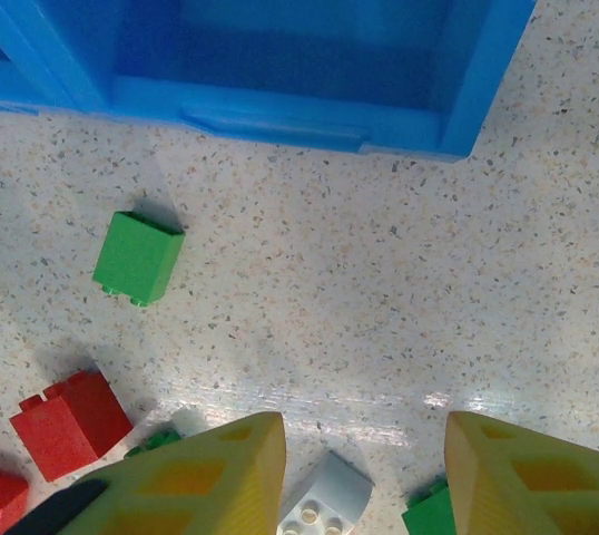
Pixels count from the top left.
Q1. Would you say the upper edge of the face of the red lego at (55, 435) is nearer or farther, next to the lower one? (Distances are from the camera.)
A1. nearer

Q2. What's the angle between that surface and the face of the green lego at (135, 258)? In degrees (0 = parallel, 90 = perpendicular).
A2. 0°

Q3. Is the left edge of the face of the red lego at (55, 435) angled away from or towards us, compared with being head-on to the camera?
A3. away from us

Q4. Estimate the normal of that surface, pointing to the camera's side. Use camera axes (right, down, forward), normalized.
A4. (-0.15, 0.12, -0.98)

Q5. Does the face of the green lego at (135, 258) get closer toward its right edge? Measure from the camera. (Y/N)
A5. Y

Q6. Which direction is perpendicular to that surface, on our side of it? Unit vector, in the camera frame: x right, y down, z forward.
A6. (-0.16, 0.12, -0.98)

